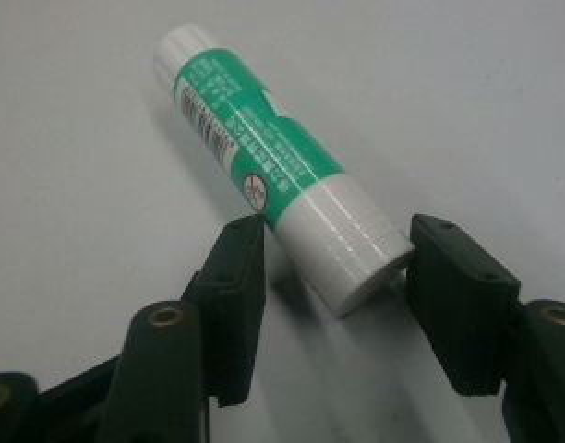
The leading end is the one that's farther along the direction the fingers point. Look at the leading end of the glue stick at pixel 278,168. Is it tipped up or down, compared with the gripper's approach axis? up
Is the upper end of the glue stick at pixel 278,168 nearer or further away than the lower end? further away
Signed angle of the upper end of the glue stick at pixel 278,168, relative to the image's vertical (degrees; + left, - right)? 39
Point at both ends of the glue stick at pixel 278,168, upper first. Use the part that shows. 167,34 and 378,290
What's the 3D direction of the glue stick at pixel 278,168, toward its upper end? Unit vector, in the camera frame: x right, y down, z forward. x=-0.59, y=-0.75, z=0.30
